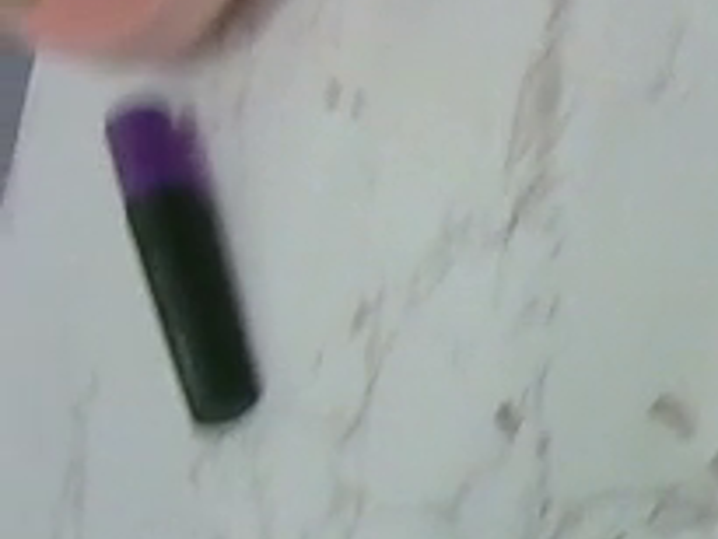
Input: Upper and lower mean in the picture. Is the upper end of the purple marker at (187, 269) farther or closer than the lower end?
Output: Farther
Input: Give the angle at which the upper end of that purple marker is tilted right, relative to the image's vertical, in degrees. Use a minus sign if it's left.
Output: -15
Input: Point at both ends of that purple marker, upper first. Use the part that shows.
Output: (141, 102) and (229, 424)
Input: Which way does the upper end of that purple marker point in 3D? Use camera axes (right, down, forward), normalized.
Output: [-0.18, -0.87, 0.46]
